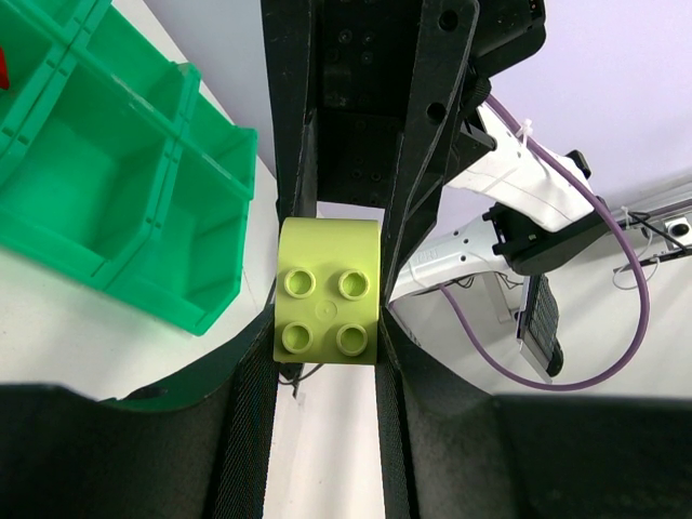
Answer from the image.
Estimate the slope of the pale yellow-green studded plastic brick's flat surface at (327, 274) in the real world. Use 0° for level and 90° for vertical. 63°.
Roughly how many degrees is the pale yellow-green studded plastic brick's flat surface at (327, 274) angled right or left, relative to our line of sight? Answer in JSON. {"direction": "left", "degrees": 3}
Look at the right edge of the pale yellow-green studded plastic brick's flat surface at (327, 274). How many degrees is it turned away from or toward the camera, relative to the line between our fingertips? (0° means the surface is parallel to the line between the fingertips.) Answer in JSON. {"direction": "none", "degrees": 0}
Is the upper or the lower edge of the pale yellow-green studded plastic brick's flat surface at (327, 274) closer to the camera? Lower.
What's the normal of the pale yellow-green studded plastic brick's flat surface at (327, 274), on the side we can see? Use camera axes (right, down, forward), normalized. [0.00, -0.21, -0.98]
